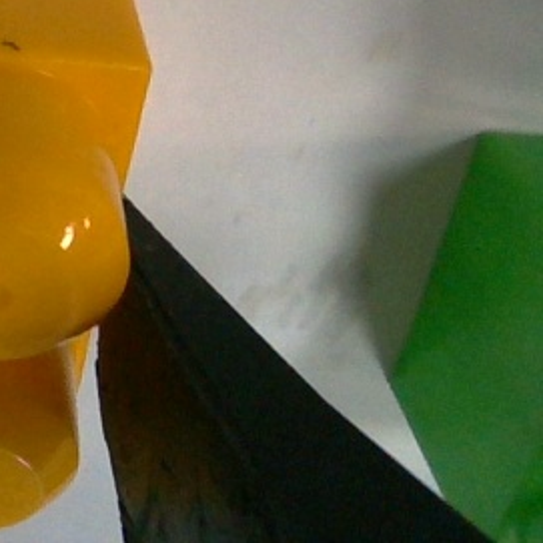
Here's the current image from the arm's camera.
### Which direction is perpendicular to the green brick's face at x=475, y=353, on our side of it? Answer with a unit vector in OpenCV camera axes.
(-0.95, -0.06, -0.30)

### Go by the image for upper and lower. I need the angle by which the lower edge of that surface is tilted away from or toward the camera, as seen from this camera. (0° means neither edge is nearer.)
3° toward the camera.

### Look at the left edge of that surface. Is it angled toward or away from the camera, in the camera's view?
Away from the camera.

